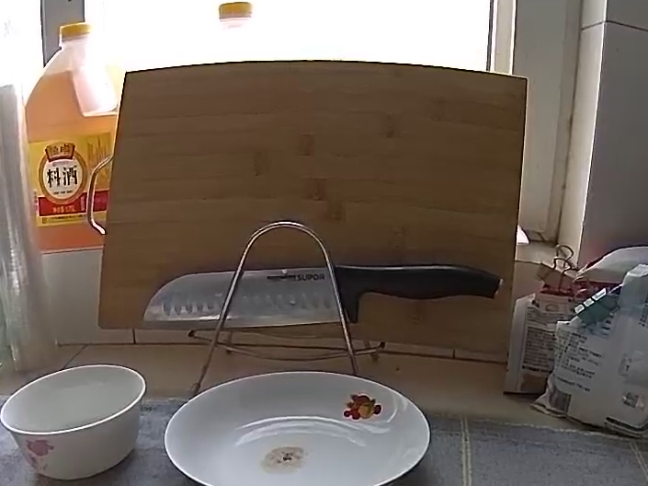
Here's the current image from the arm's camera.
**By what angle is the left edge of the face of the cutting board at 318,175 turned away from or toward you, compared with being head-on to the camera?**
9° away from me

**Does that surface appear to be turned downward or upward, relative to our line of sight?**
upward

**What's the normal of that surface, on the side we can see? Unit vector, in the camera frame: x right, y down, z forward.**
[-0.14, -0.17, -0.98]

